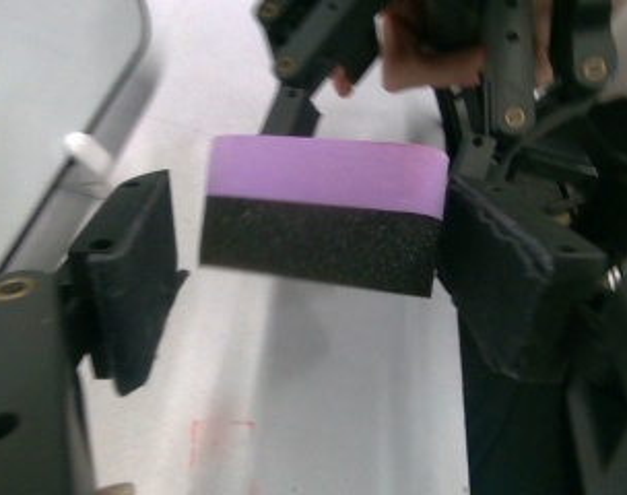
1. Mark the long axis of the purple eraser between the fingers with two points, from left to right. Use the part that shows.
(209, 167) and (446, 182)
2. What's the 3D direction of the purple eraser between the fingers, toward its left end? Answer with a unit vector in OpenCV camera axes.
(-0.99, -0.09, 0.11)
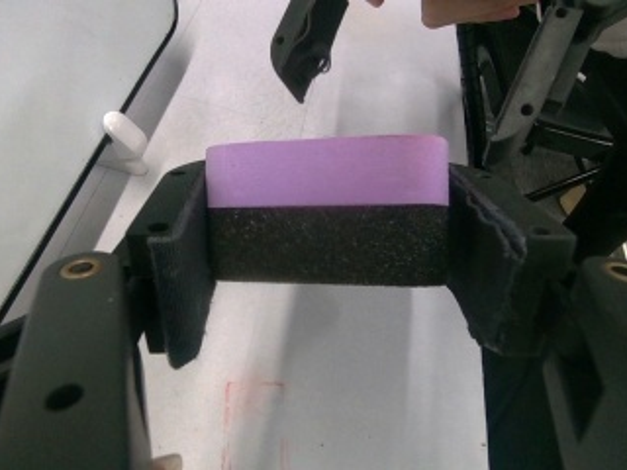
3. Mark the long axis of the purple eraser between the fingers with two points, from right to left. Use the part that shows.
(448, 173) and (207, 178)
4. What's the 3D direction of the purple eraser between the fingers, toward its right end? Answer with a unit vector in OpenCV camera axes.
(1.00, 0.00, -0.10)
